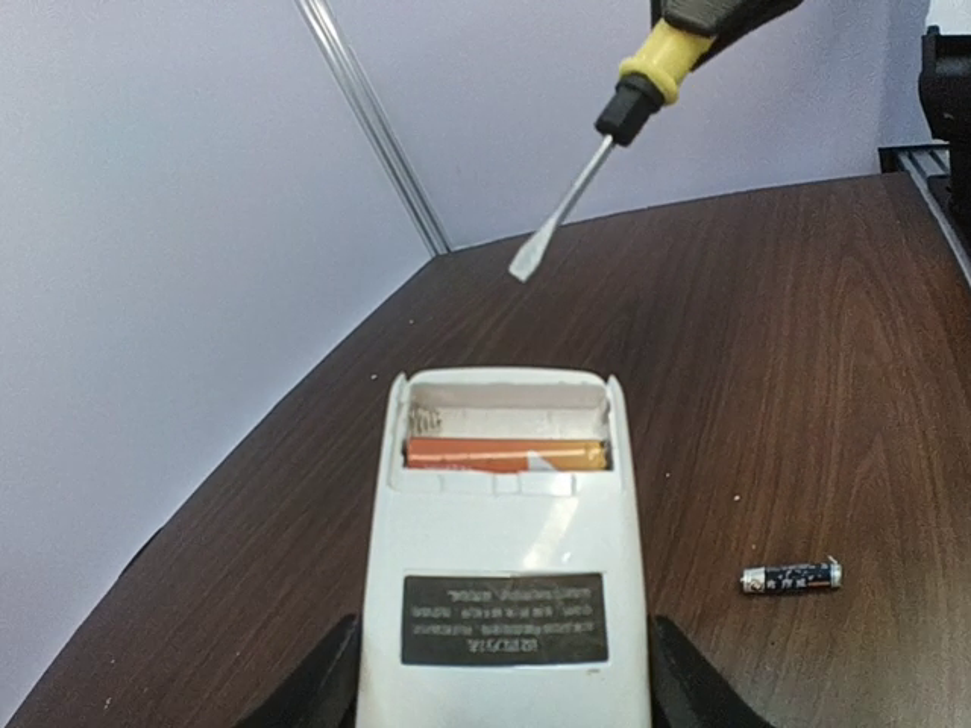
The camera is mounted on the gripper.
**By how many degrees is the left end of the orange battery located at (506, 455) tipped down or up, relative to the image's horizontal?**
0°.

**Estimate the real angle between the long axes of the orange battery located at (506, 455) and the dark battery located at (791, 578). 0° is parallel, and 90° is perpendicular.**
33°.

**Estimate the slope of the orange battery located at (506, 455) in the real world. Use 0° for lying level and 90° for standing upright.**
25°.

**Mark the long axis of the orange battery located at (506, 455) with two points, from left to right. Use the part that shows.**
(407, 453) and (606, 454)

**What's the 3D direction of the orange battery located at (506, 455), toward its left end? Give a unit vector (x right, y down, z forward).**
[-1.00, -0.01, 0.02]

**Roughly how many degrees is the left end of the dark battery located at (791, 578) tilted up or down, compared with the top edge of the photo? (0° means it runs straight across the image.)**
Down by 5°.

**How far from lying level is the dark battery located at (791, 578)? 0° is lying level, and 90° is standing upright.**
1°.

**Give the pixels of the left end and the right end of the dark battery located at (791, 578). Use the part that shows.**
(741, 582) and (841, 574)

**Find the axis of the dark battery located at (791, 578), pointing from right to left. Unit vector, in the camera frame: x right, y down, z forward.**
[-0.83, 0.16, 0.53]

